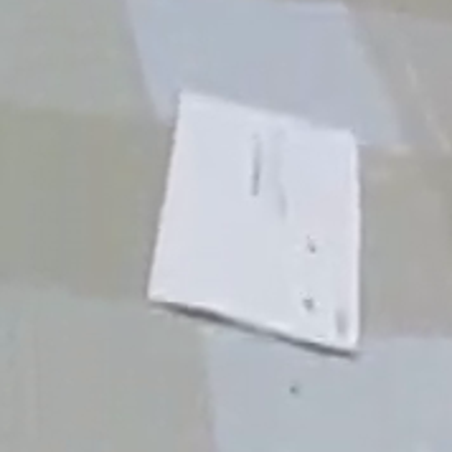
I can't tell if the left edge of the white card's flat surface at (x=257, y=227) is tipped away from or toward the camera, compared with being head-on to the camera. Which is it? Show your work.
Normal (right, down, forward): (0.23, -0.81, -0.53)
Result: Toward the camera.
